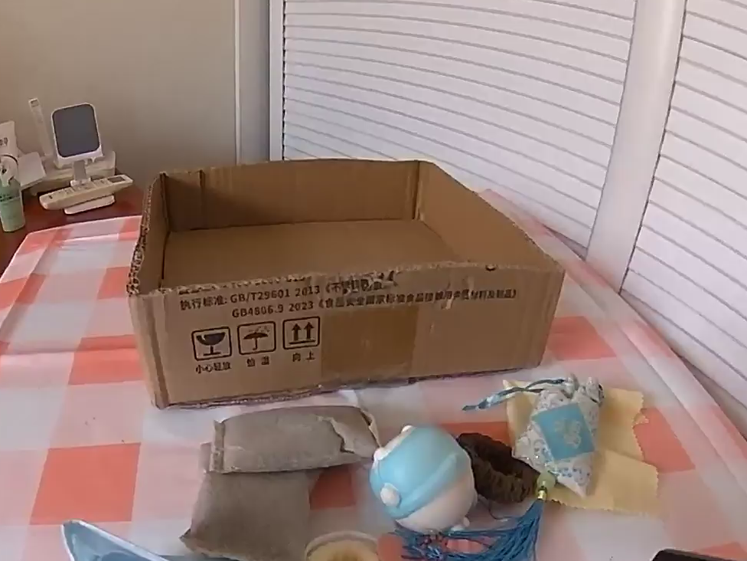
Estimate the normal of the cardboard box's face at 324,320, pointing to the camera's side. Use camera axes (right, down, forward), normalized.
[0.29, 0.46, -0.84]
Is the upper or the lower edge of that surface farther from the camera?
lower
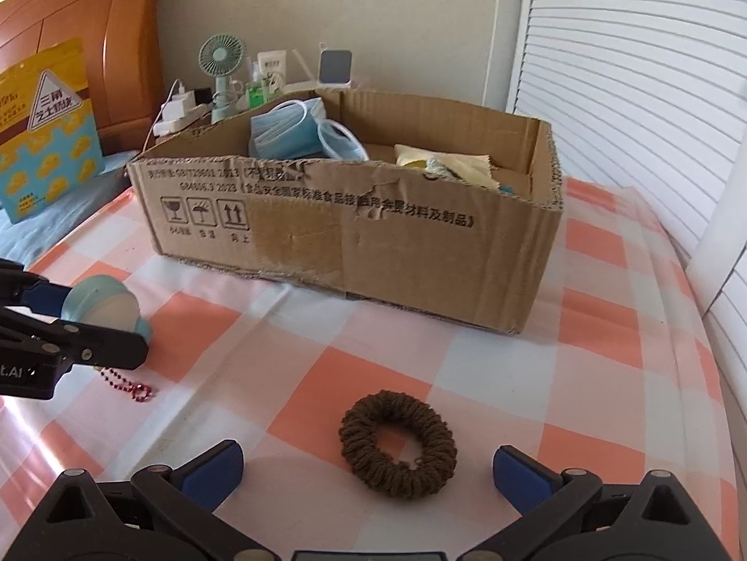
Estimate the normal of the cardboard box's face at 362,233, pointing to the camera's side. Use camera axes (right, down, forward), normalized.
[-0.34, 0.57, -0.75]
